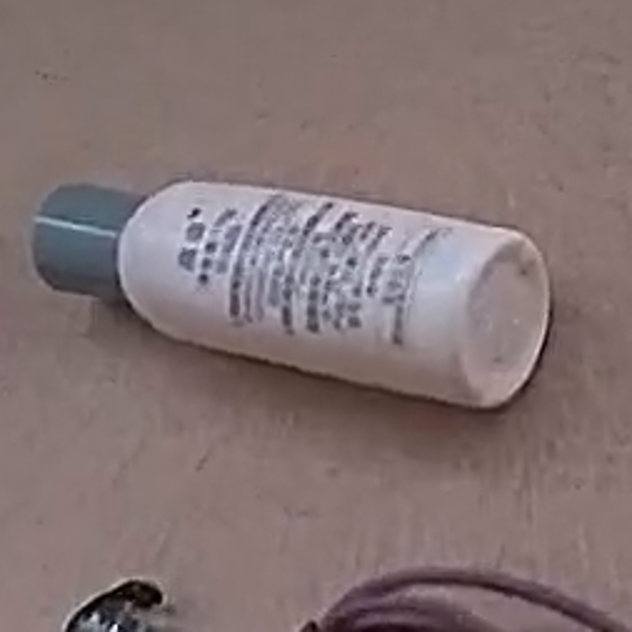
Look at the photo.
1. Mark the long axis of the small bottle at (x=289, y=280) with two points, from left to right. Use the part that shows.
(x=33, y=227) and (x=546, y=333)
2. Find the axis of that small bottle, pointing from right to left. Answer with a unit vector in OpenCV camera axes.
x=-0.77, y=-0.17, z=0.61
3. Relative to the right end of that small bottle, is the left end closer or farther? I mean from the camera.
Farther.
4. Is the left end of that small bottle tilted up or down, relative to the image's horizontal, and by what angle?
12 degrees up.
